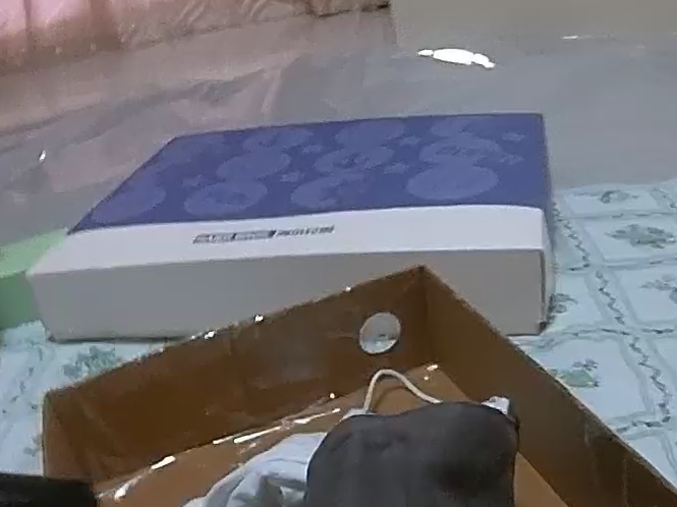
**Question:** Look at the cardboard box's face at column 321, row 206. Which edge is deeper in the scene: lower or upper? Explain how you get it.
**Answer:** Normal (right, down, forward): (-0.16, -0.88, -0.44)
Result: Upper.

